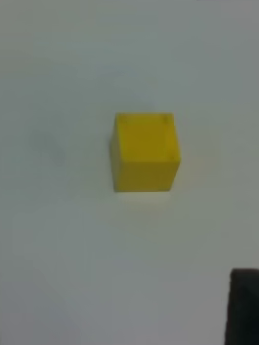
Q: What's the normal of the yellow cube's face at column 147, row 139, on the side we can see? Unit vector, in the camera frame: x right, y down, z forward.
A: [0.07, -0.51, -0.86]
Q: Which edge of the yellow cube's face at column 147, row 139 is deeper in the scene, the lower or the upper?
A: upper
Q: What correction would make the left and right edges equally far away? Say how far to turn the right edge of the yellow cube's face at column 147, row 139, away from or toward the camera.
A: turn it toward the camera by 7°
